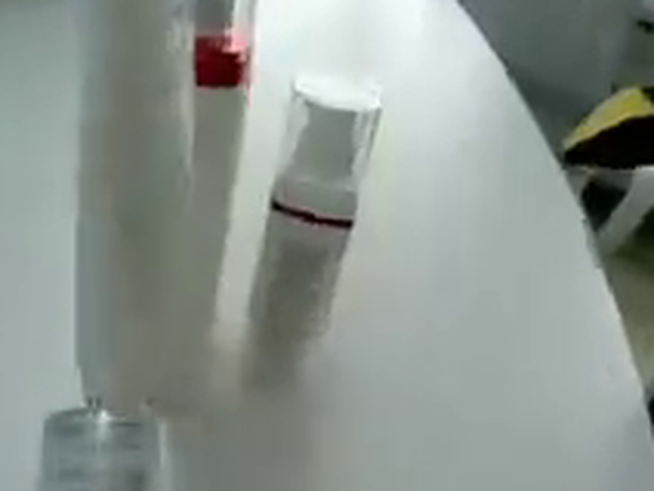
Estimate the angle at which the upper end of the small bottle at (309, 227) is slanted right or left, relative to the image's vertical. right by 14°
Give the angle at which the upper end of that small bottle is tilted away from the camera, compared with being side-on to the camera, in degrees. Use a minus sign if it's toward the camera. -29
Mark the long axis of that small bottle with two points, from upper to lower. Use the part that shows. (341, 79) and (270, 375)
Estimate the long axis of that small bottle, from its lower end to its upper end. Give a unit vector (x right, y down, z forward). [0.25, -0.84, -0.48]
